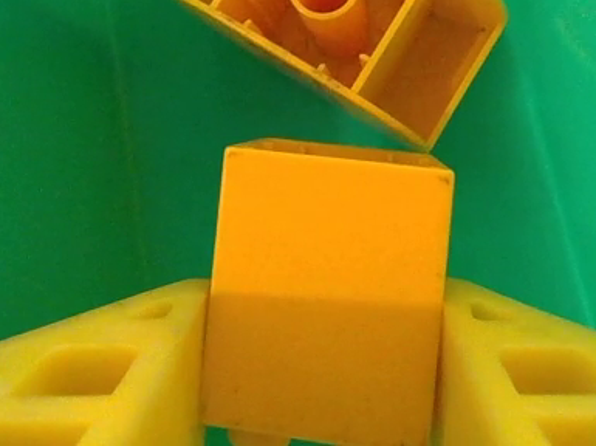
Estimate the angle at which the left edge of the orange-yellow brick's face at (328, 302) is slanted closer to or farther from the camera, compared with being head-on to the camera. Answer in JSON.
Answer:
{"direction": "farther", "degrees": 4}
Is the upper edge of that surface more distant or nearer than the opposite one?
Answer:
Nearer.
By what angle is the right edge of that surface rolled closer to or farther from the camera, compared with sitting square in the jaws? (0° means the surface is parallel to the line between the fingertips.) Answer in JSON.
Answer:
{"direction": "closer", "degrees": 4}
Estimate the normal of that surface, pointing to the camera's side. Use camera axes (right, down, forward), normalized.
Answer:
x=-0.11, y=0.14, z=-0.98
